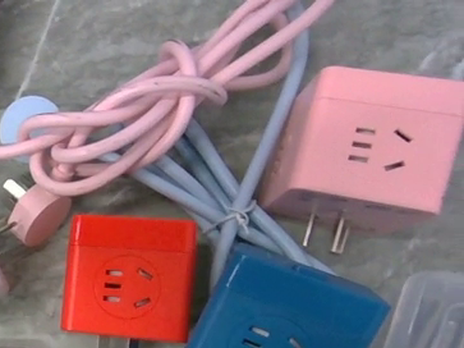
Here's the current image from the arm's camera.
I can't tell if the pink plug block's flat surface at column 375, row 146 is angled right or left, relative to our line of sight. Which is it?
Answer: right
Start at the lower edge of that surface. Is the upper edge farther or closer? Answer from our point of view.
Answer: farther
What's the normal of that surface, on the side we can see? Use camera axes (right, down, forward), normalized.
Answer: [0.22, -0.27, -0.94]
